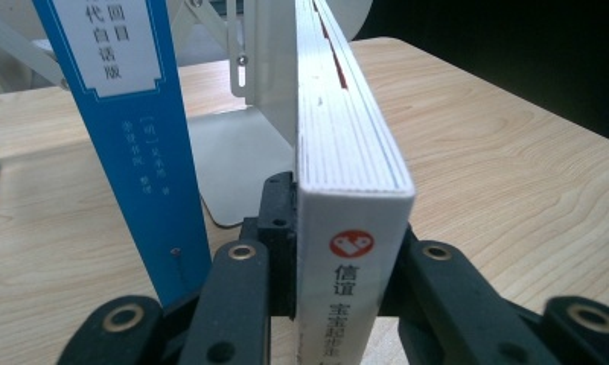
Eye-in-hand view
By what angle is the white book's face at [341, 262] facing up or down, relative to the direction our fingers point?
Down by 17 degrees.
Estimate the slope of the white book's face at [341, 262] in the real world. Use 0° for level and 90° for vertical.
83 degrees.
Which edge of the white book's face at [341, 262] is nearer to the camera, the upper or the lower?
Upper.
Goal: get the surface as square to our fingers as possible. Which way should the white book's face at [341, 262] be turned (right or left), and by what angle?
Turn it right by 1 degree.
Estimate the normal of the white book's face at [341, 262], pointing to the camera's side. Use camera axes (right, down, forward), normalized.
[0.03, 0.57, -0.82]
